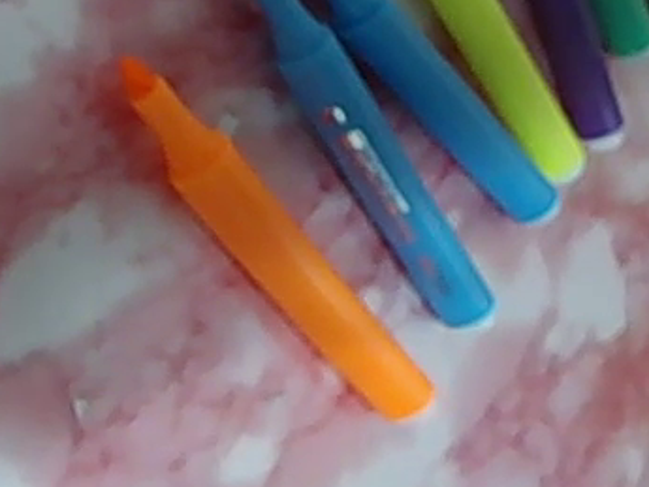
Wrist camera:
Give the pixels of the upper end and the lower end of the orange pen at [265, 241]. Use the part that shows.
[120, 61] and [415, 415]
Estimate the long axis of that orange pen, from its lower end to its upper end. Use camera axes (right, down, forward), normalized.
[-0.50, -0.63, -0.59]
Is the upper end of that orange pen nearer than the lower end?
yep
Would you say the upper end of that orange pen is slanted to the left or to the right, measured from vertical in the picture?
to the left
